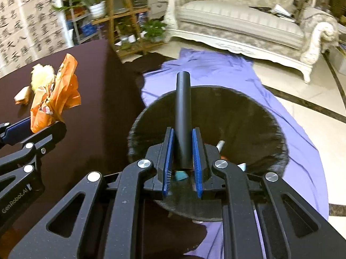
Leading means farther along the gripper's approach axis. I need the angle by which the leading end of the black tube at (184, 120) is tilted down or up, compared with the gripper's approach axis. Up by 35°.
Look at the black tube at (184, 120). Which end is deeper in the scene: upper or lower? The upper end.
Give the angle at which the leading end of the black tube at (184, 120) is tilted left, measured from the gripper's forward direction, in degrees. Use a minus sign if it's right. 2
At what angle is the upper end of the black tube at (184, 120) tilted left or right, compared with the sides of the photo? Left by 2°.
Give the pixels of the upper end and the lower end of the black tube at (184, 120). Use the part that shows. (182, 71) and (185, 169)
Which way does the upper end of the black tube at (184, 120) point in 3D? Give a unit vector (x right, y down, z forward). [0.01, -0.88, 0.47]
